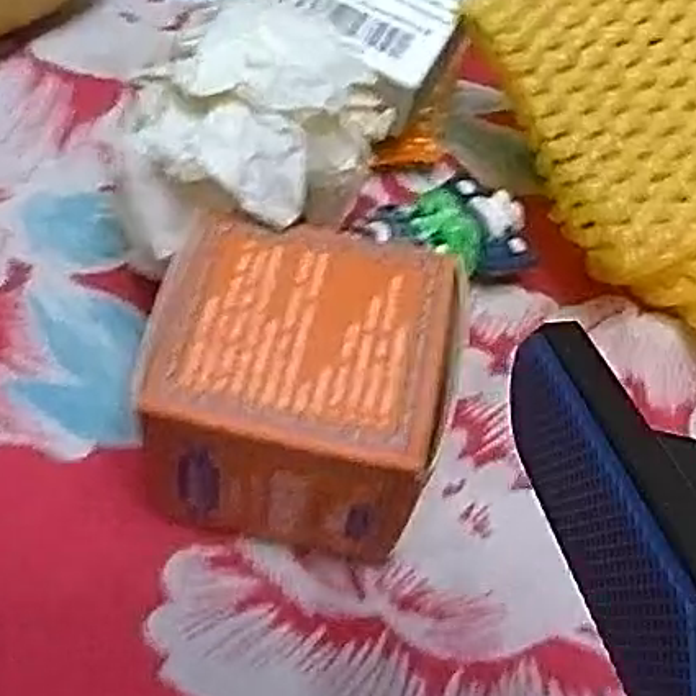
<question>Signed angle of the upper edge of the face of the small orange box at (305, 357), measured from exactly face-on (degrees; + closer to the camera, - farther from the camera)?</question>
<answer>-30</answer>
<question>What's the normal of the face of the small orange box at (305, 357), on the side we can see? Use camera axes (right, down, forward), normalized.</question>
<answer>[0.09, -0.51, -0.86]</answer>
